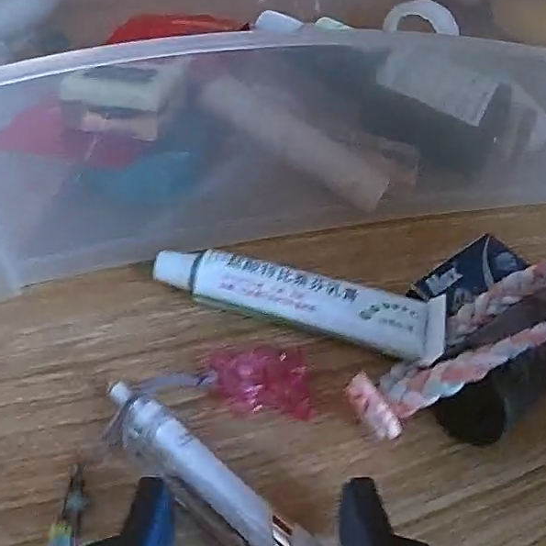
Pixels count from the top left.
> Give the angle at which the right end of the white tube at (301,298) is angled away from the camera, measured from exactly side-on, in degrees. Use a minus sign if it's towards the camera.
-1
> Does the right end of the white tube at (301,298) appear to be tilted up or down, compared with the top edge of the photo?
Down.
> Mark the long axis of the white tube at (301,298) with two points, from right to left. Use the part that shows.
(446,341) and (155,259)
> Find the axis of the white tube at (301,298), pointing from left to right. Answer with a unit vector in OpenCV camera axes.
[0.96, 0.26, -0.08]
